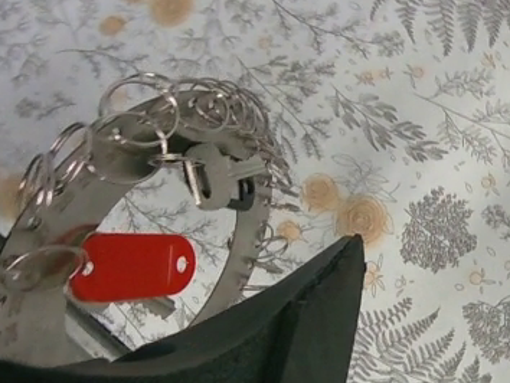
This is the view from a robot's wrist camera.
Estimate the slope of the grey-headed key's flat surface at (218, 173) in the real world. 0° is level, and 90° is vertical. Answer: 83°
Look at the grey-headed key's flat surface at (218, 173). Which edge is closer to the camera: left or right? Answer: the left edge
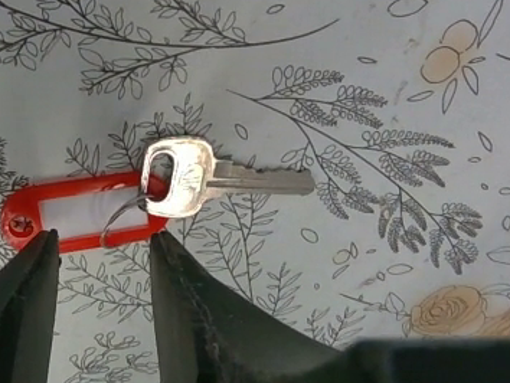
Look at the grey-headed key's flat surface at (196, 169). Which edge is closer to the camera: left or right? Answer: the left edge
